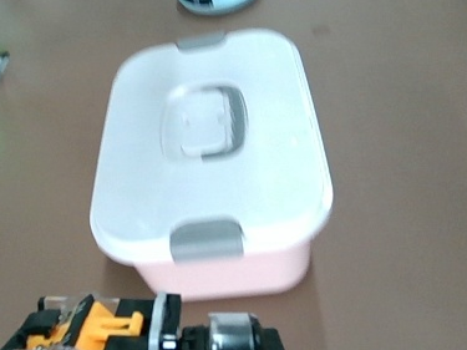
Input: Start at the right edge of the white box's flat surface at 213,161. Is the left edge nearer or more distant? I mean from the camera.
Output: More distant.
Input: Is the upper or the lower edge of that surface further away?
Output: The upper edge.
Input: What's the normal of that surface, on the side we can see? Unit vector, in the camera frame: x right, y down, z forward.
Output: (-0.13, -0.64, -0.75)
